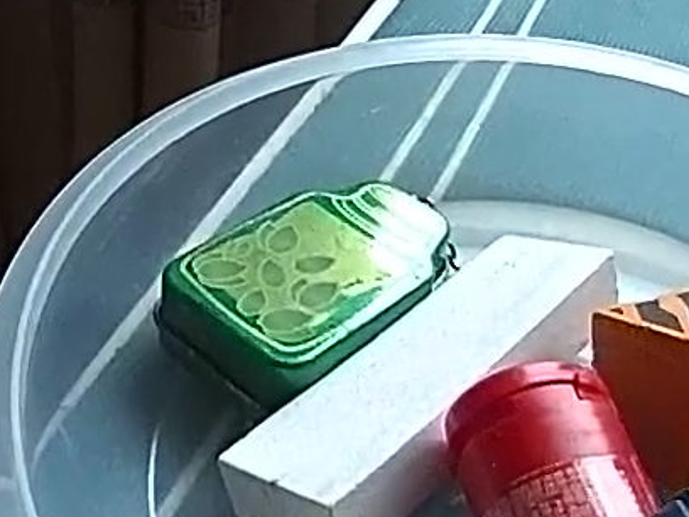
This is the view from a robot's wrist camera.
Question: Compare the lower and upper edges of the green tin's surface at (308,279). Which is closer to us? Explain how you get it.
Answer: Normal (right, down, forward): x=0.07, y=-0.79, z=-0.61
Result: The lower edge

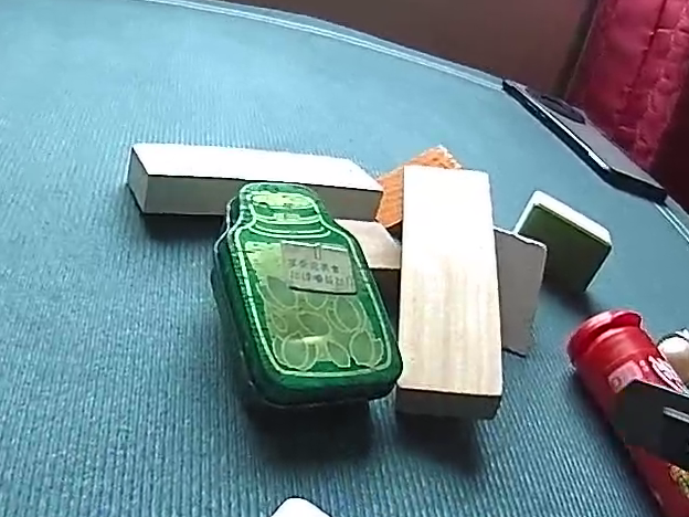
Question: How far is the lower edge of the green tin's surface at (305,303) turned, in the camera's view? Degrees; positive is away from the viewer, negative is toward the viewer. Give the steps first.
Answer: Normal (right, down, forward): x=0.43, y=-0.57, z=-0.70
Result: -34

